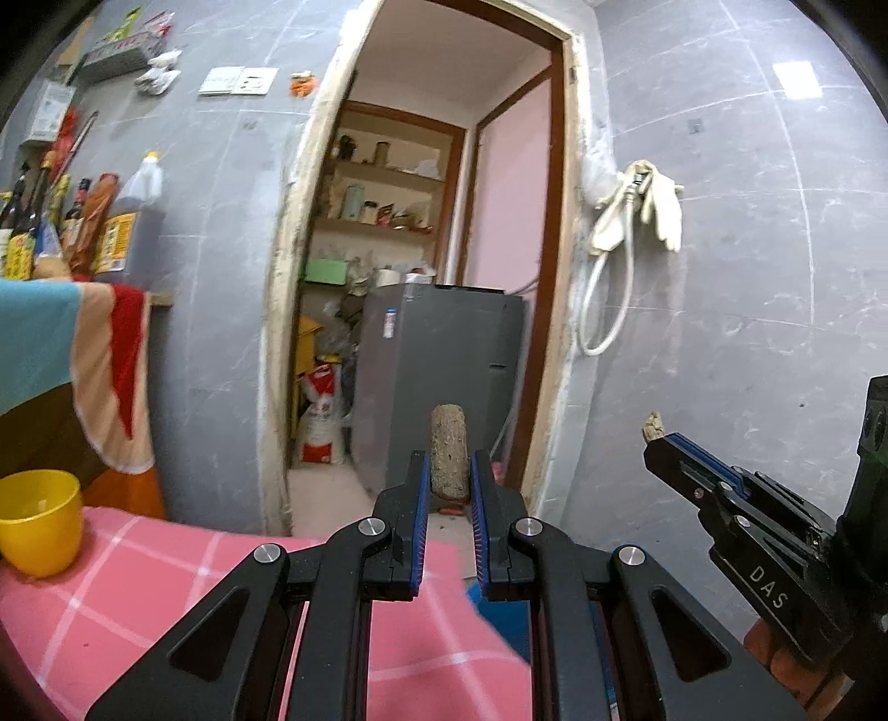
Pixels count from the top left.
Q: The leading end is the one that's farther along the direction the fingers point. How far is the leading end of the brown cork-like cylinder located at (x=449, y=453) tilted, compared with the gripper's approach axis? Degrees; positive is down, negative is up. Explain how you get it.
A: Ends: upper (x=448, y=404); lower (x=451, y=503)
Axis, lower to upper (right, down, forward): x=-0.02, y=-0.73, z=0.69
Fingers: x=-0.01, y=-0.23, z=0.97
Result: -34
